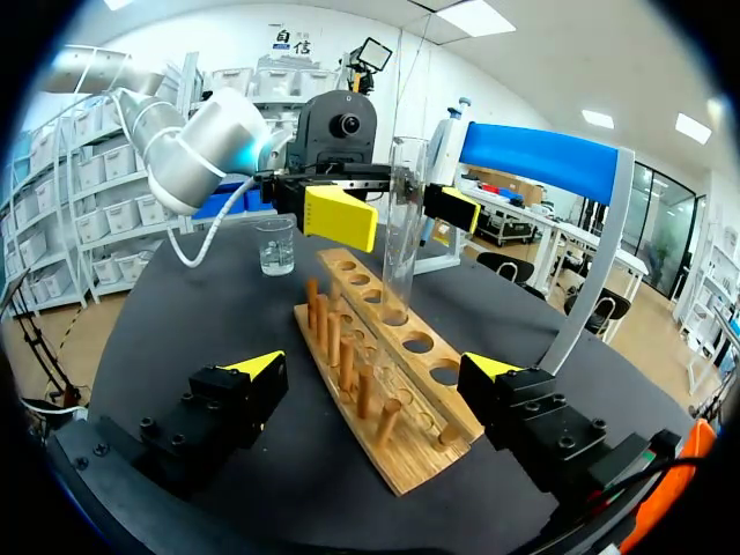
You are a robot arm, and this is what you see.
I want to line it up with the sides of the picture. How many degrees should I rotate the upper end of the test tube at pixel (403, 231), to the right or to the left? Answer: Turn it left by 6 degrees.
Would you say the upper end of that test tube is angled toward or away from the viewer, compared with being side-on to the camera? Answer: Toward.
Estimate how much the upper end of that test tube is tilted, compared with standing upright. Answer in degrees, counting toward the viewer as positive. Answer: 1
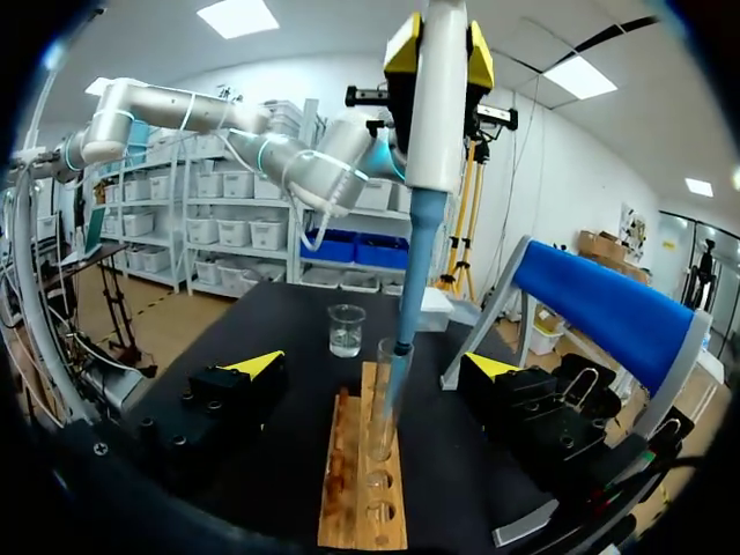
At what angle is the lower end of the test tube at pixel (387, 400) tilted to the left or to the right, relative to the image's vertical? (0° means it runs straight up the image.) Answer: Left by 10 degrees.
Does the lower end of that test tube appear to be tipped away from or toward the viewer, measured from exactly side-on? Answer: Away.
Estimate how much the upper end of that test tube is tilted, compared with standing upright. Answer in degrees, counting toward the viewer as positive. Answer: 0
